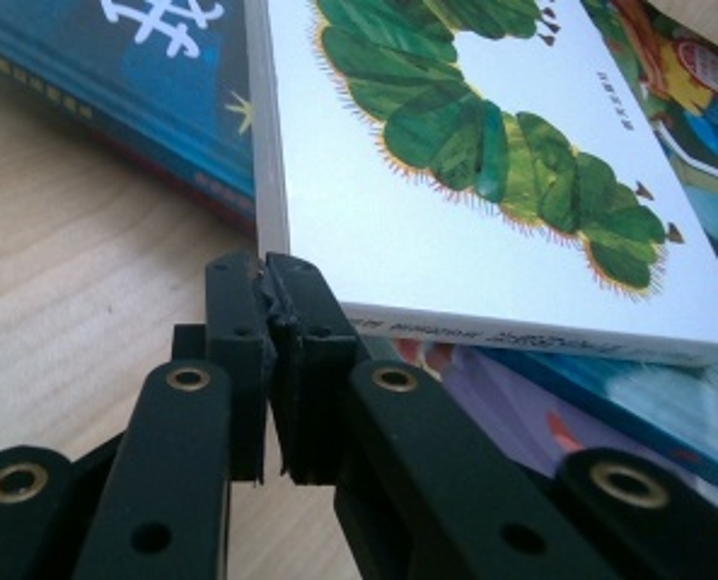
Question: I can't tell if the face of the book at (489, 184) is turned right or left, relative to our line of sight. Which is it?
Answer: Right

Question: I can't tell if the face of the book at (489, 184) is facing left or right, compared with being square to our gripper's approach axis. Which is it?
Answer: Right

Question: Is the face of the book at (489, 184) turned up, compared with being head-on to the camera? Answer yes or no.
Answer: Yes

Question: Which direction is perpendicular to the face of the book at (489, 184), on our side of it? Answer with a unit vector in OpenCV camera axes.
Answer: (0.47, -0.40, -0.78)

